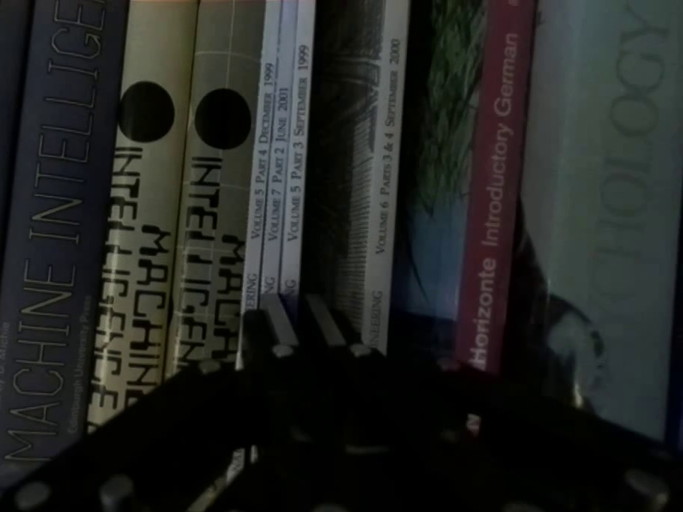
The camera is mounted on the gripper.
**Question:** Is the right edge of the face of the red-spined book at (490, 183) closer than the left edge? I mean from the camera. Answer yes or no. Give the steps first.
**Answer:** Normal (right, down, forward): (0.32, -0.01, -0.95)
Result: No

